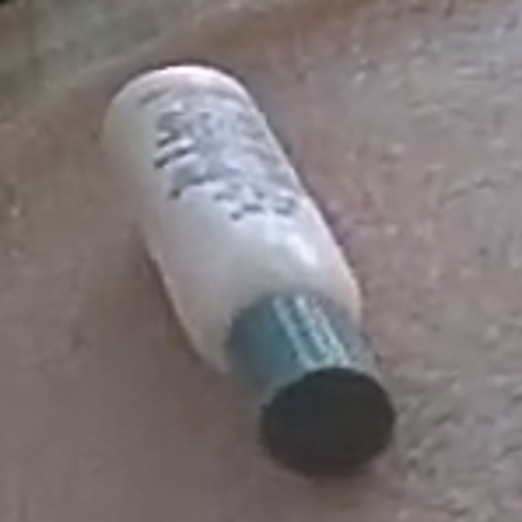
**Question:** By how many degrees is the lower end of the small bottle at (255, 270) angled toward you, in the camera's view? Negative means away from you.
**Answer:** 50

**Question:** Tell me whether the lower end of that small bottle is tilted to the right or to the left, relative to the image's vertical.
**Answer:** right

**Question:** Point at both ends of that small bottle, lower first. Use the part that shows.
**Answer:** (353, 475) and (151, 71)

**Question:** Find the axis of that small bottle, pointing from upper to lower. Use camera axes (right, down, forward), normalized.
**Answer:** [0.26, 0.59, -0.76]

